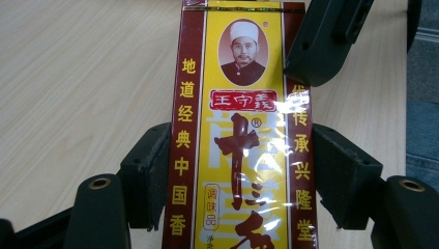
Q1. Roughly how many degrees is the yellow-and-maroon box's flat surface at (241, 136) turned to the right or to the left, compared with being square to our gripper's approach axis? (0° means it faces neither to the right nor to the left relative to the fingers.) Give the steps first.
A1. Normal (right, down, forward): (0.00, -0.24, -0.97)
Fingers: (0.00, -0.30, 0.95)
Result: 0 deg

